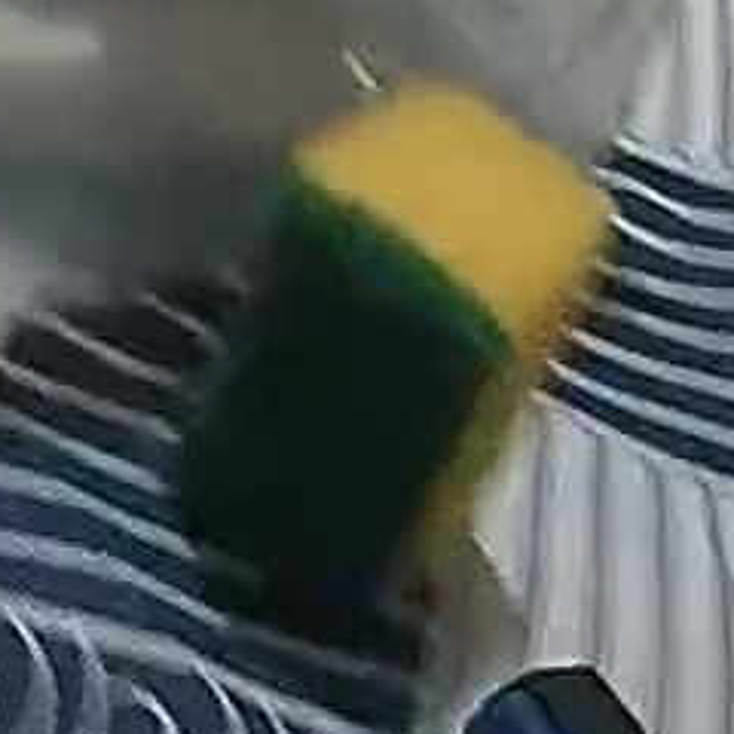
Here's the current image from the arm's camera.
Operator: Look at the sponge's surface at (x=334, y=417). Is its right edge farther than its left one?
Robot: No.
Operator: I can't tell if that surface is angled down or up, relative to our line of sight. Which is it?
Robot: Down.
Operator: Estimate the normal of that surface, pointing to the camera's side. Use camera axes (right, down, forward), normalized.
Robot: [-0.49, 0.53, -0.69]
